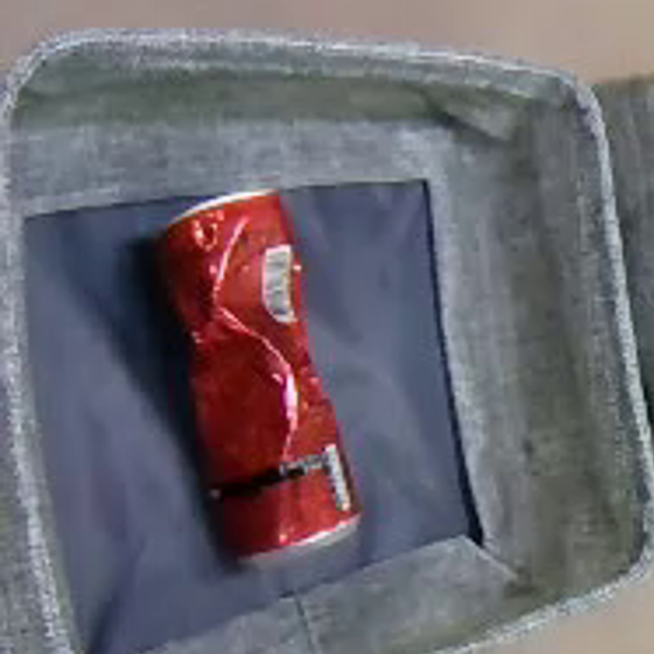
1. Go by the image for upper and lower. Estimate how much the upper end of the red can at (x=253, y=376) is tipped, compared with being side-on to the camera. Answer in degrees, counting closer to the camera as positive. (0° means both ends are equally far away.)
0
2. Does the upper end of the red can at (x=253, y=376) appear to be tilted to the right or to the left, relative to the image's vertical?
Left
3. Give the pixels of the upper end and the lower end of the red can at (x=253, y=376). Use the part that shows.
(x=222, y=198) and (x=295, y=552)
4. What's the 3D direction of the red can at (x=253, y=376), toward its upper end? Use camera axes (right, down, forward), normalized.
(-0.23, -0.97, 0.02)
